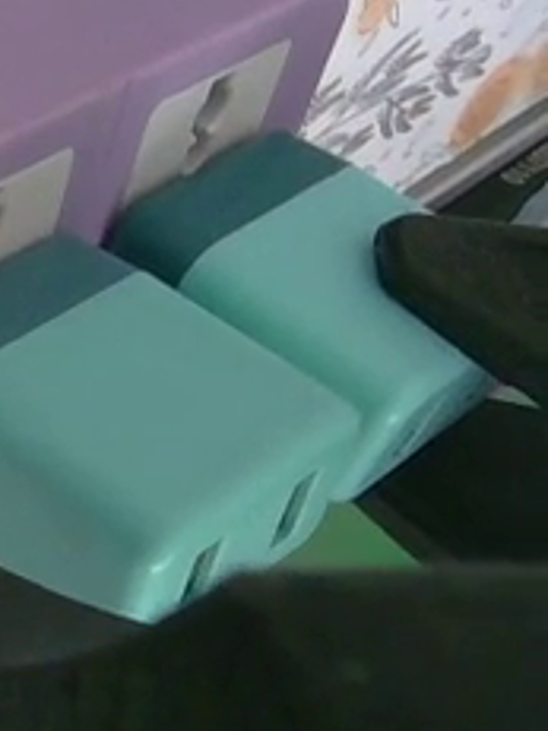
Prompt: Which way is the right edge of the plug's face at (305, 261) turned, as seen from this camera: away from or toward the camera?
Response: Away from the camera

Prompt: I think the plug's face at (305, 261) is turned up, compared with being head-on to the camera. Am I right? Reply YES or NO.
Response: YES

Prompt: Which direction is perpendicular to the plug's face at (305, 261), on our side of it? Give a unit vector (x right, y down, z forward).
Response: x=0.33, y=-0.66, z=-0.68

